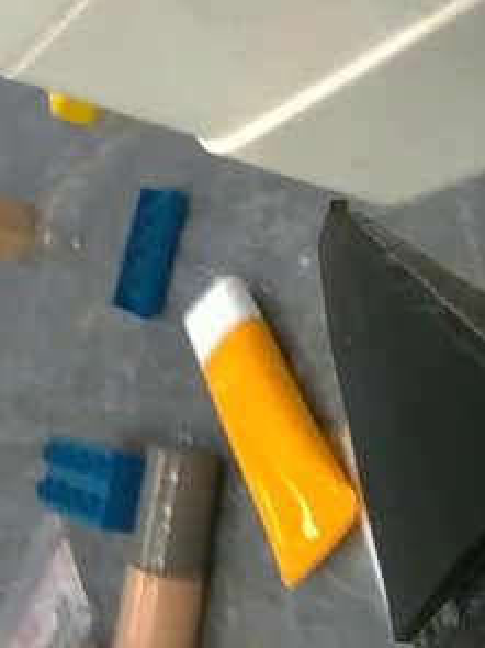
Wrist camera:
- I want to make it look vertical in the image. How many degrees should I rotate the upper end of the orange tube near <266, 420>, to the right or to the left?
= turn it 24 degrees right
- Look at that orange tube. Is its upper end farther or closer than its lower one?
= farther
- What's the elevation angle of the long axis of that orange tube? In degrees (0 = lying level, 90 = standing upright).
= 4 degrees
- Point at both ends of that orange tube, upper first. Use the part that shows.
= <206, 284> and <331, 570>
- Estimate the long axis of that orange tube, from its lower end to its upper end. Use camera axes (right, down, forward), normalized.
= x=-0.34, y=-0.74, z=0.58
